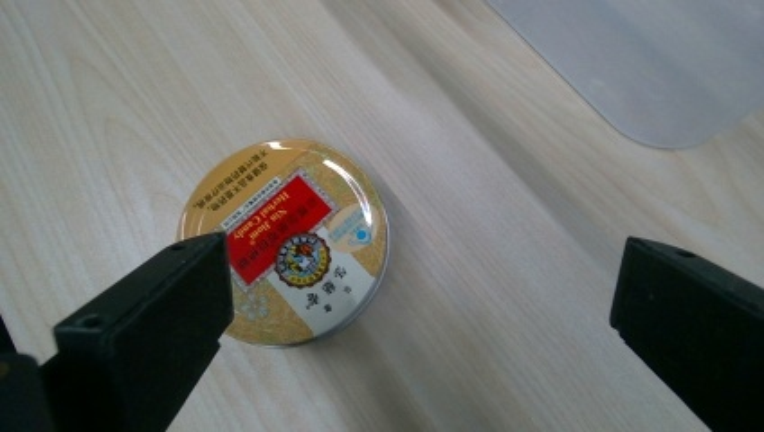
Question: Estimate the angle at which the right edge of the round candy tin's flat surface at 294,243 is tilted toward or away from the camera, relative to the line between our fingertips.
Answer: toward the camera by 2 degrees

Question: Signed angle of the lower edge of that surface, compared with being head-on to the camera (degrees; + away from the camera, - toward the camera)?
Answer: -13

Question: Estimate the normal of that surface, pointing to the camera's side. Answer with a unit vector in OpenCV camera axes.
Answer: [-0.03, -0.29, -0.96]

